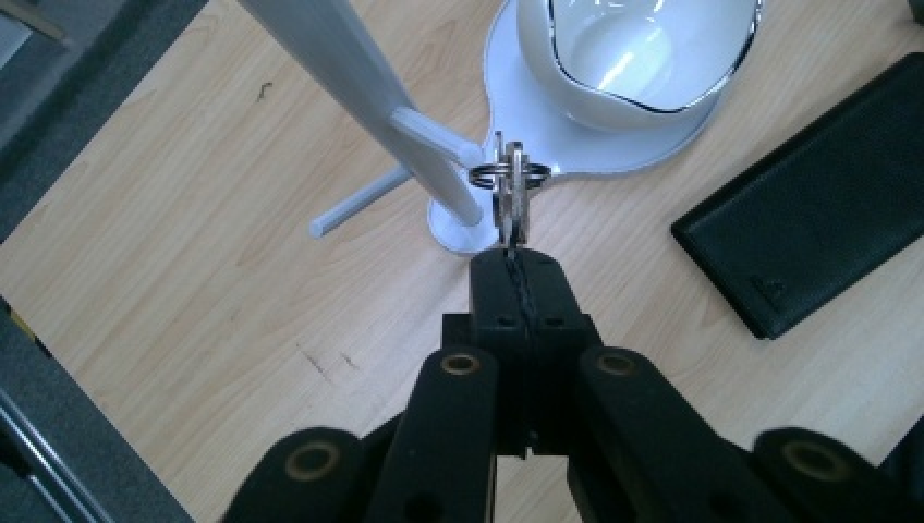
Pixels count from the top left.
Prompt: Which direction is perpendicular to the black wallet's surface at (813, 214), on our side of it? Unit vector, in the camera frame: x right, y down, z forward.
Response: [-0.15, -0.11, -0.98]

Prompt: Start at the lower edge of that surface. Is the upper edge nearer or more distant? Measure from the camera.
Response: More distant.

